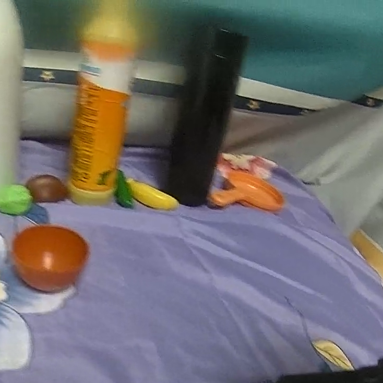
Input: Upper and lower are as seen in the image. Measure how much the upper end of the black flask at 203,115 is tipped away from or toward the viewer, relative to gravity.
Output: Away from the viewer by 3°
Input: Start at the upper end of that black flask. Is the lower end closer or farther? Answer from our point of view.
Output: Farther
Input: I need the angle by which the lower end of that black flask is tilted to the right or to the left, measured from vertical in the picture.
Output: To the left by 13°
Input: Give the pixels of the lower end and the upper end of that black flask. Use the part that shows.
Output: 181,203 and 220,28
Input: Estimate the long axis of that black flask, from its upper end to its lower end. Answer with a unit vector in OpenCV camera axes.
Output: (-0.27, 0.88, 0.39)
